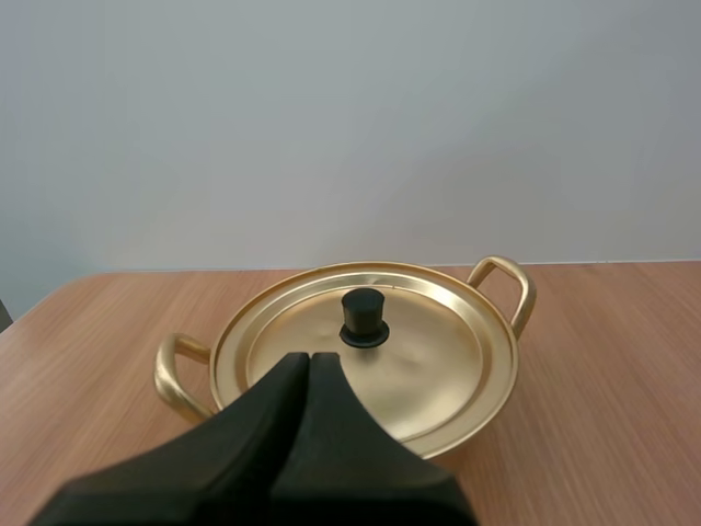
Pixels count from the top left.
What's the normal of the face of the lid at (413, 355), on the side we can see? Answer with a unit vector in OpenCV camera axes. [-0.13, -0.89, -0.43]
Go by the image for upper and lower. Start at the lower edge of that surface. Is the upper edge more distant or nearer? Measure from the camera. more distant
